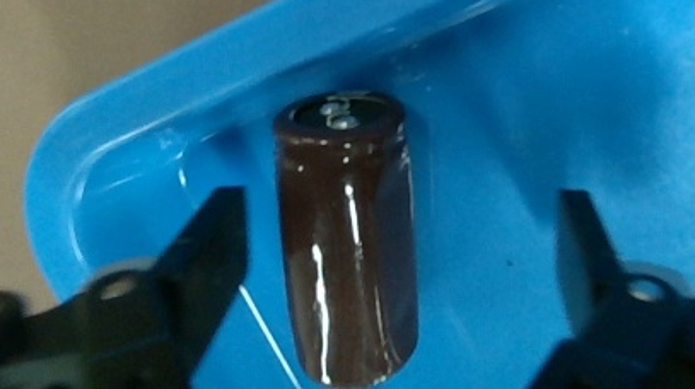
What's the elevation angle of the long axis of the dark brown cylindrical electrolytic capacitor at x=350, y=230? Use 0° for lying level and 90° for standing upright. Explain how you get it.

Ends: lower x=358, y=386; upper x=343, y=92
Axis, upper to lower (right, down, forward): [0.06, 0.90, 0.44]
Up: [-0.33, 0.46, -0.83]
Result: 2°

